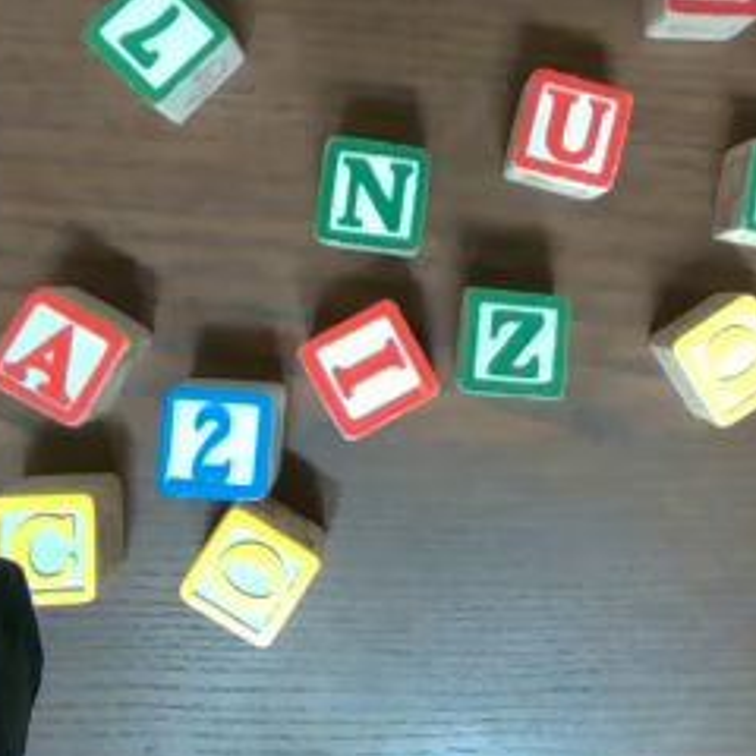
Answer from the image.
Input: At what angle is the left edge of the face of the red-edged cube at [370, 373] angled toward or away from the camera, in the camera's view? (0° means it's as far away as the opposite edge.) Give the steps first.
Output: Normal (right, down, forward): x=-0.02, y=0.09, z=-1.00
Result: 2° away
